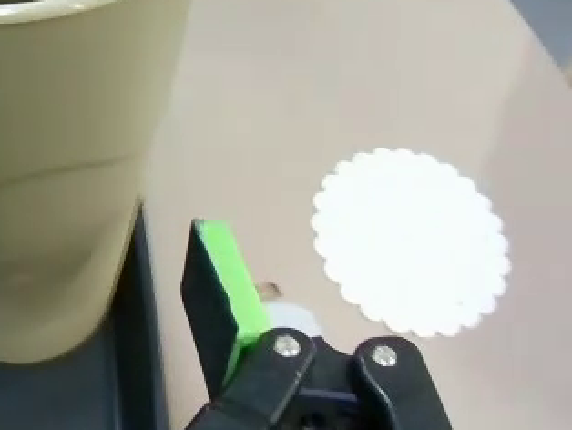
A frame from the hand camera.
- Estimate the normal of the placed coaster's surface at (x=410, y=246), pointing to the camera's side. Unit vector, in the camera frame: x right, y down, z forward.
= (0.26, -0.58, -0.77)
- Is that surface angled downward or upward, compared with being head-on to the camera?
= up
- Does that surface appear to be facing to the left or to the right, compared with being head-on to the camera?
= right
